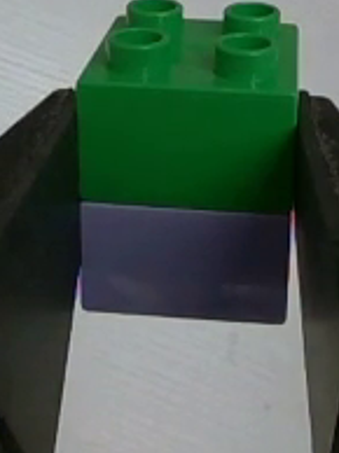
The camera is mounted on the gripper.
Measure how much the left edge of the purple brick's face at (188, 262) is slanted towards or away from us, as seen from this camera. 5° away.
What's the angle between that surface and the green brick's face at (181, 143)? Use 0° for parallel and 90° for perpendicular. 2°.
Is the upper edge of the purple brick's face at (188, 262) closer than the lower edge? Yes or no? Yes.
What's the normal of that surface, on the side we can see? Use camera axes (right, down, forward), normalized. [-0.10, 0.49, -0.87]
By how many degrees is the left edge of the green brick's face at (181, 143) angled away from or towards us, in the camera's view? 7° away.
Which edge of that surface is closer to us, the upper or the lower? Upper.
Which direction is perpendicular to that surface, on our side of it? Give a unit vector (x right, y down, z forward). [-0.12, 0.50, -0.85]
